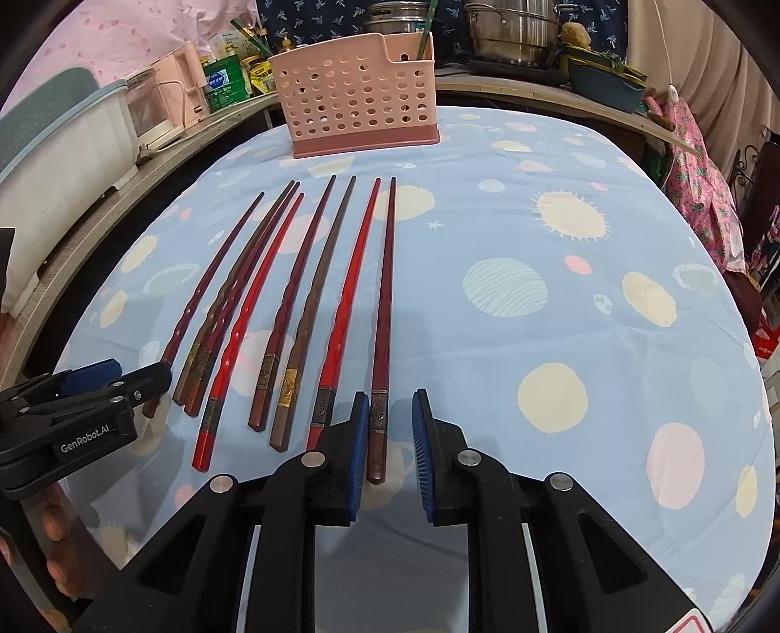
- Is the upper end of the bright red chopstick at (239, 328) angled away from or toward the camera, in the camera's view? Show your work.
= Ends: upper (302, 193); lower (199, 470)
Axis, lower to upper (right, down, forward): [0.05, -0.79, 0.61]
Result: Away
